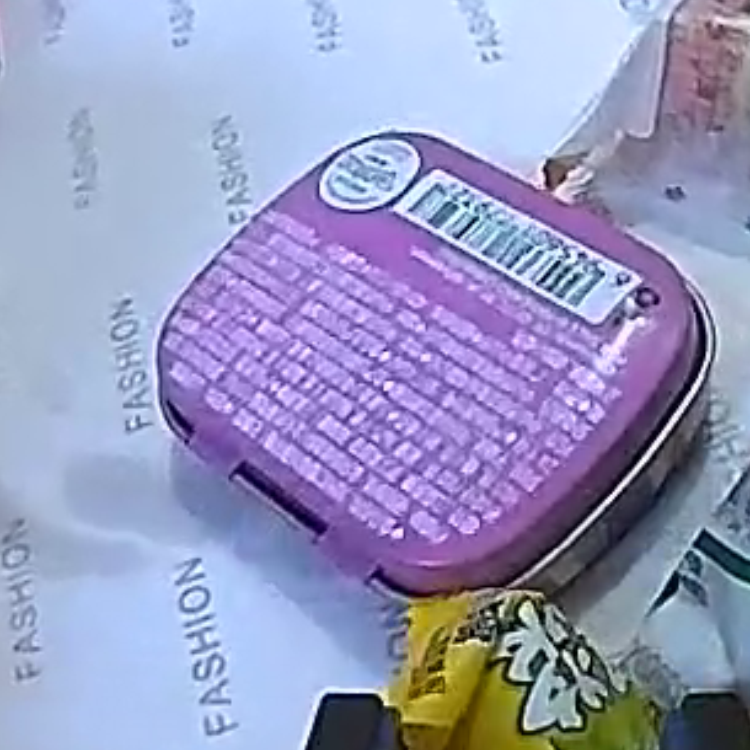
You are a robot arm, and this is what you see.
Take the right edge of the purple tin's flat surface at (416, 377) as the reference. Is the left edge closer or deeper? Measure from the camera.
deeper
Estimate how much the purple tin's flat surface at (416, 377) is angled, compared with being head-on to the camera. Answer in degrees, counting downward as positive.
-36
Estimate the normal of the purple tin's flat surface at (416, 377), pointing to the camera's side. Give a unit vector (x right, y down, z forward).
x=-0.29, y=-0.56, z=-0.77
